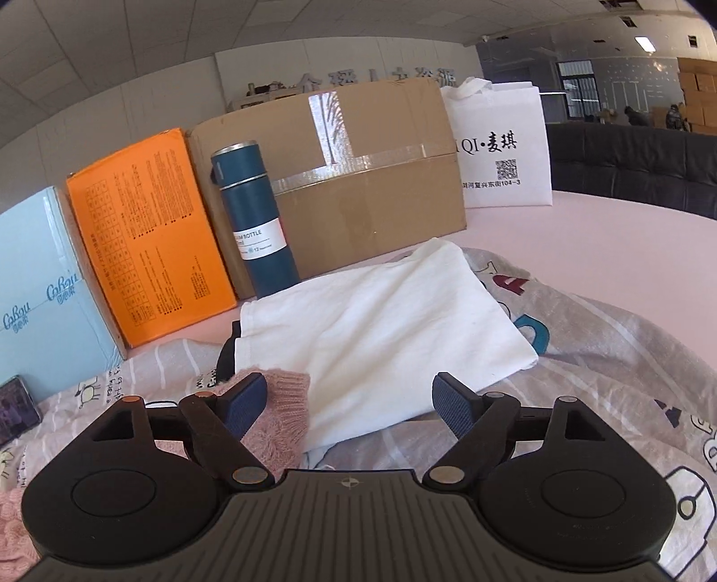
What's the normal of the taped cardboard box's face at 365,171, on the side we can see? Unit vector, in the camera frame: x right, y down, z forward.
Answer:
[0.31, 0.32, -0.90]
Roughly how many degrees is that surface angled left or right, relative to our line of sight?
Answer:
Right by 19 degrees
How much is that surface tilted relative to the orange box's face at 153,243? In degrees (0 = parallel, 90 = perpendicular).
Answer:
4 degrees
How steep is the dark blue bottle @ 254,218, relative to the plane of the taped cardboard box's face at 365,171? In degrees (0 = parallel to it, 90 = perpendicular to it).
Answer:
0 degrees
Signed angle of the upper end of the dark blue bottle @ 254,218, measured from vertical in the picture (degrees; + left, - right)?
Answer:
18
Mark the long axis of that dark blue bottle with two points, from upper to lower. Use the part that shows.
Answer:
232,145 and 280,291
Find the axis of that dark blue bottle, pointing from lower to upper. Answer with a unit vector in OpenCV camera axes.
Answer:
[-0.23, -0.89, -0.40]
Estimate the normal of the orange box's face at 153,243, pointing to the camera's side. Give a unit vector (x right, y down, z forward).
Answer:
[0.36, 0.28, -0.89]
